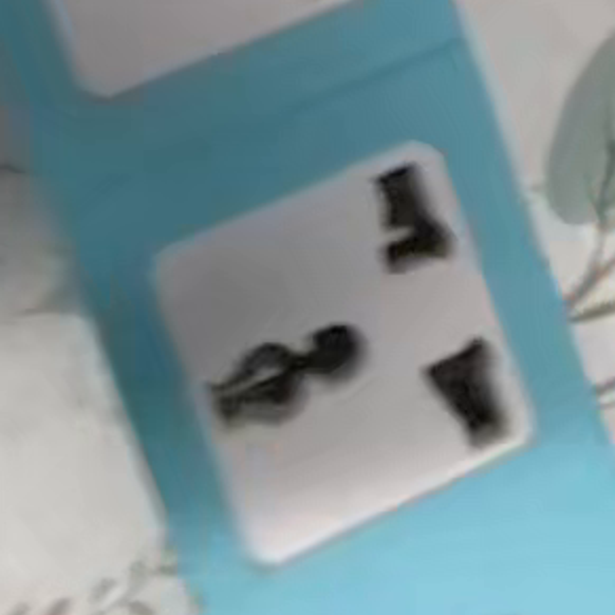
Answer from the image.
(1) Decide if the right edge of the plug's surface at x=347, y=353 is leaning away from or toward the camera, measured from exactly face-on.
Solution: Away from the camera.
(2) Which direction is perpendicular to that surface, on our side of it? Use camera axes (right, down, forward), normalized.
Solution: [0.15, 0.10, -0.98]
